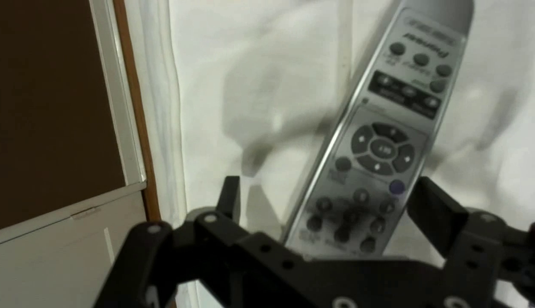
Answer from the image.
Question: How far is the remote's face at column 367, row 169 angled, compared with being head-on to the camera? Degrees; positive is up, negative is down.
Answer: 0

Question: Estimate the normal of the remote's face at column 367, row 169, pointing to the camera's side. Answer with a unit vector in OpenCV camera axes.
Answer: [-0.03, -0.05, -1.00]

